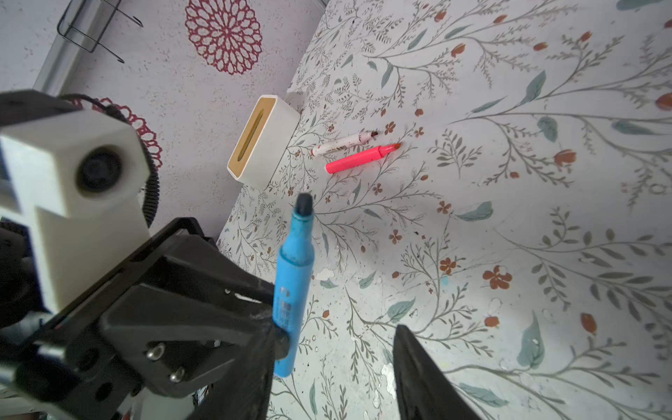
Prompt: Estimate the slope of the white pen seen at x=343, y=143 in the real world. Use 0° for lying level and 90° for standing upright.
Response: 2 deg.

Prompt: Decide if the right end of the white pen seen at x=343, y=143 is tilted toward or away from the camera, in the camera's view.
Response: Toward the camera.

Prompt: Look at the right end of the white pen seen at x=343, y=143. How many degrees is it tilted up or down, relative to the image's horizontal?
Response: 16 deg up.

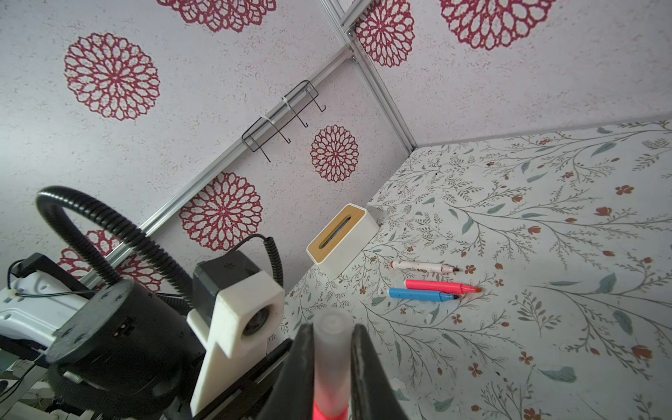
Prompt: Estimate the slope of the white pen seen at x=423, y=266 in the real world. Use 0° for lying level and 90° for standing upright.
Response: 1 deg.

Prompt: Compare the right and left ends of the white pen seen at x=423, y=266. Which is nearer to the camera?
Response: The right end.

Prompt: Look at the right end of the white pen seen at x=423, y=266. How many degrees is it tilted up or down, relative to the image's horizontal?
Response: 5 deg down.

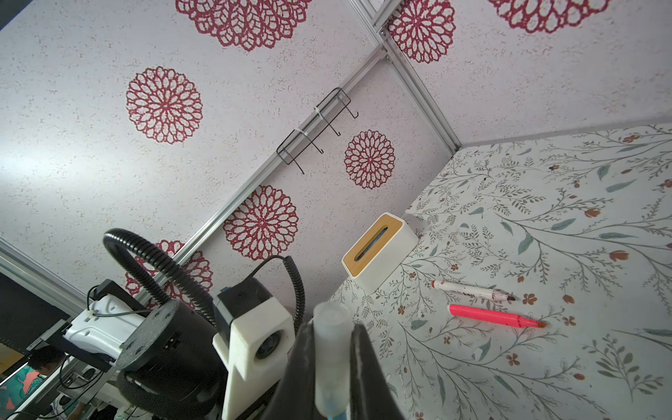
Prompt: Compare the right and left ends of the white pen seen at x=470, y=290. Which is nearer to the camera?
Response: The right end.

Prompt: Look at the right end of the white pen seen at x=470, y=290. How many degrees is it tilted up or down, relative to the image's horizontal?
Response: 11 deg down.

